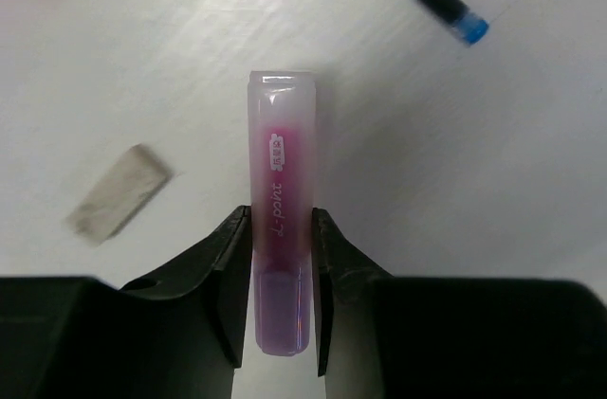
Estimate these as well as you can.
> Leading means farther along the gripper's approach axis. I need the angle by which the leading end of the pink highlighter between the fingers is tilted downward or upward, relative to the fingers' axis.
Up by 52°.
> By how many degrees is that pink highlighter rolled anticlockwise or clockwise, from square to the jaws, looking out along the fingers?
Clockwise by 1°.
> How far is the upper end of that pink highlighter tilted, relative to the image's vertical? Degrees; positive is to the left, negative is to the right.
0
